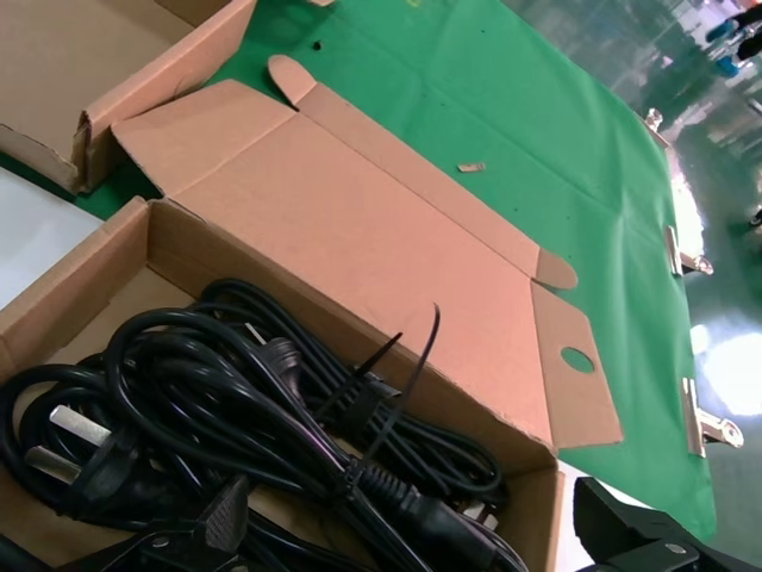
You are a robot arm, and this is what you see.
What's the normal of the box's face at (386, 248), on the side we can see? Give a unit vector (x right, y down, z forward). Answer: [0.54, -0.64, -0.54]
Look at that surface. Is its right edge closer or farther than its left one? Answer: Farther.
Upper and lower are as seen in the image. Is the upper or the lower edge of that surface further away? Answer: The upper edge.
